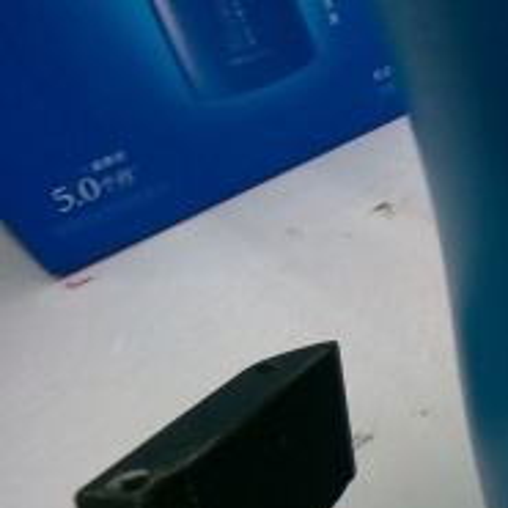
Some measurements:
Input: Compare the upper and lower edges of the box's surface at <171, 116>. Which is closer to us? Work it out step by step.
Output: Normal (right, down, forward): x=0.42, y=0.28, z=-0.86
Result: the upper edge
